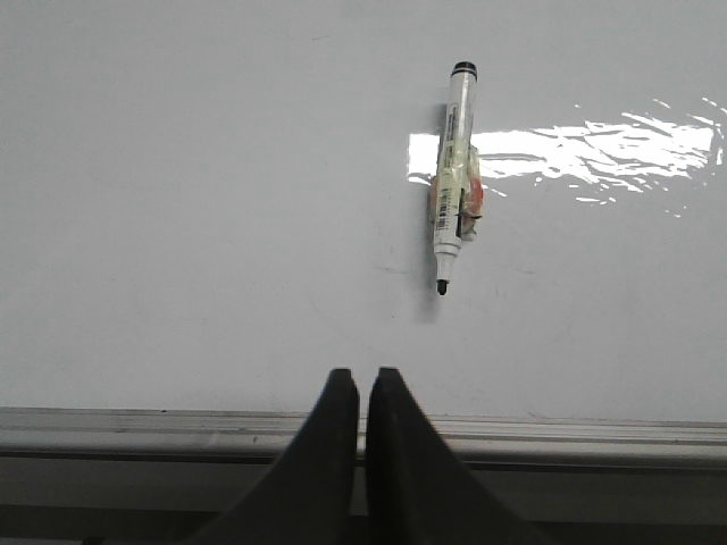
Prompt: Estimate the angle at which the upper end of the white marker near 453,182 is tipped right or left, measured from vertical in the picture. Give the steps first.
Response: Ends: upper 466,62; lower 441,294
Result: 6 degrees right

